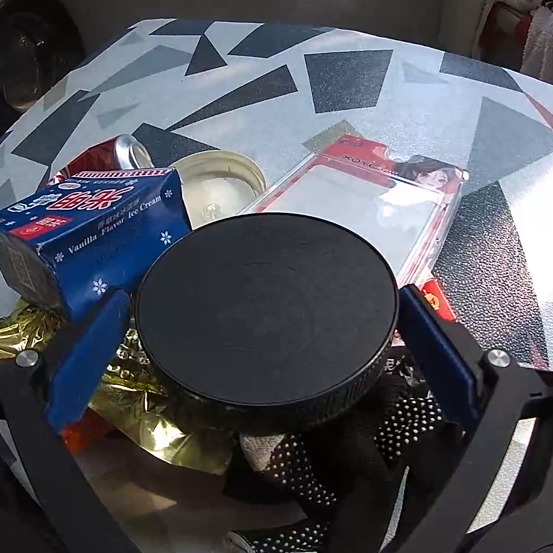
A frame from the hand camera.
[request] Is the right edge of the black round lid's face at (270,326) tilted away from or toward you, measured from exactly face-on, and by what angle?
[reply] 4° toward.
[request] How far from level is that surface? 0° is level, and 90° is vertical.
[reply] 17°.
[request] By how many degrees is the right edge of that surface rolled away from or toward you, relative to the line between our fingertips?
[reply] 4° toward.
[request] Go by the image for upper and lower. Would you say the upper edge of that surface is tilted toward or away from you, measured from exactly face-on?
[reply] Away.
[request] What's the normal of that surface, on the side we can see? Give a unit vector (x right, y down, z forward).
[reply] [-0.04, -0.67, -0.74]
